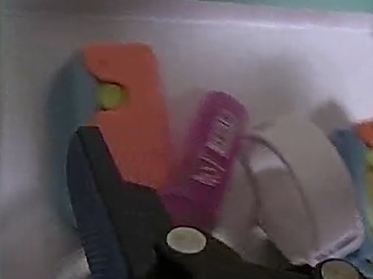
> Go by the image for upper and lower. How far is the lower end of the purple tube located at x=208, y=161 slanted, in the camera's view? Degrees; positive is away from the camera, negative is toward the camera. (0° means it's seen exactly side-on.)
-48
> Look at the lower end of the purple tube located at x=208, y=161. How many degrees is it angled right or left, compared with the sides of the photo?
Left by 18°
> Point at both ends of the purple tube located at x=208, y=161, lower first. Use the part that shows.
x=185, y=229 and x=228, y=93
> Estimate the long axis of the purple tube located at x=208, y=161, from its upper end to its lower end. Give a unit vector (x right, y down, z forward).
(-0.23, 0.62, -0.75)
